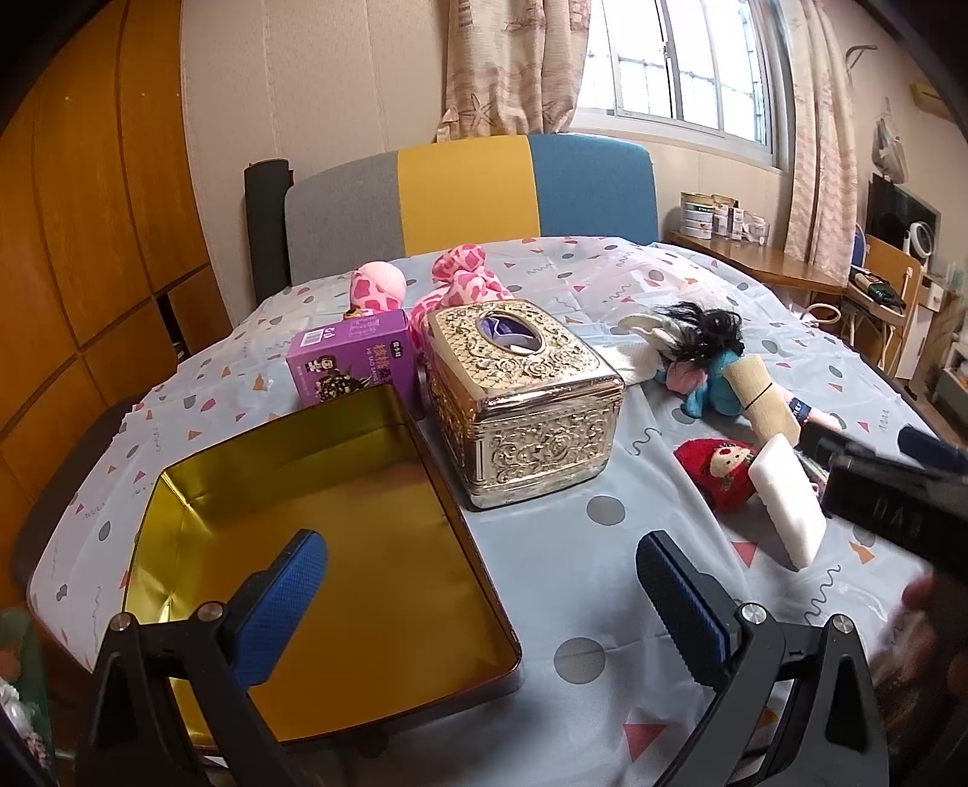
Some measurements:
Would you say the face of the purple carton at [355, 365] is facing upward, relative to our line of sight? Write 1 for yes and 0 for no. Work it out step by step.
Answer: Normal (right, down, forward): (0.24, 0.49, -0.83)
Result: 0
